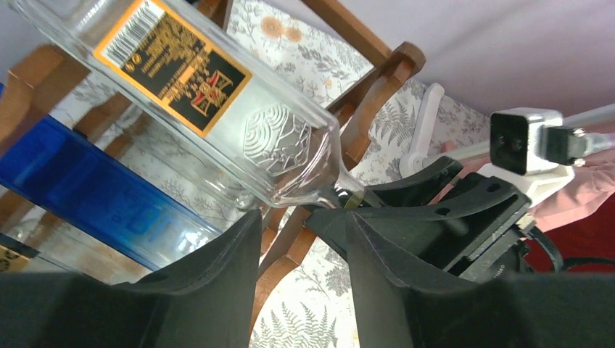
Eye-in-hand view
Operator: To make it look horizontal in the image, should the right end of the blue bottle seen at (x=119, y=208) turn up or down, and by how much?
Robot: turn it 32° up
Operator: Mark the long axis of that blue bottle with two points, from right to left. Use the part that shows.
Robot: (x=202, y=260) and (x=14, y=143)
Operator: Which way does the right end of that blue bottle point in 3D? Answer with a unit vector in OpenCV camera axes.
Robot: [0.72, 0.61, 0.33]
